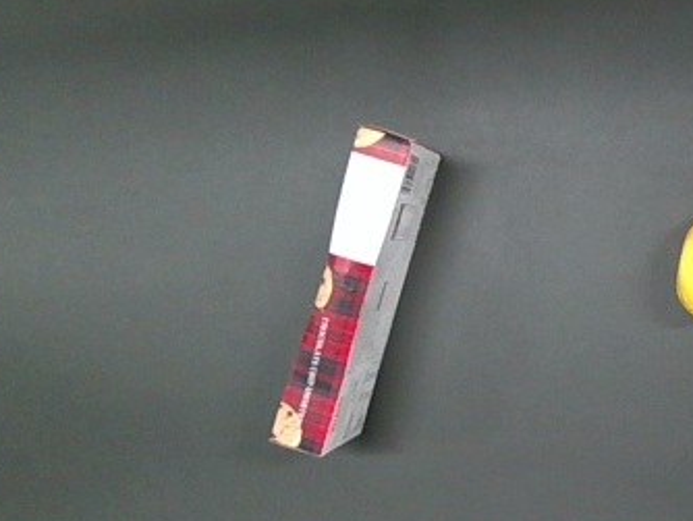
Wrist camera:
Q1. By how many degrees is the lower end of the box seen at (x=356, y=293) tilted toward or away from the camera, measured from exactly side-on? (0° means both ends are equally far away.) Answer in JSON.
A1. {"direction": "away", "degrees": 7}

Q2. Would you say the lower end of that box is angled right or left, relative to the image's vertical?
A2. Left

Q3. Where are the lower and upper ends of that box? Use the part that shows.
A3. (x=308, y=454) and (x=403, y=136)

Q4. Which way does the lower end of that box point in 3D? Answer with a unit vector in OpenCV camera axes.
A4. x=-0.28, y=0.96, z=0.09

